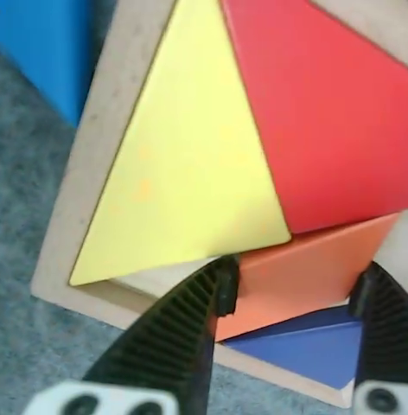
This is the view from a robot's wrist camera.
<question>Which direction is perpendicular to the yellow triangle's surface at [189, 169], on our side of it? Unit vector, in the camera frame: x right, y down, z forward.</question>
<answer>[-0.18, 0.56, -0.81]</answer>
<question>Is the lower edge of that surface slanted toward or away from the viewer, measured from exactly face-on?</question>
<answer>Away from the viewer.</answer>
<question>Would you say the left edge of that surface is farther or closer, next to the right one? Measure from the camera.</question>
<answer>Farther.</answer>
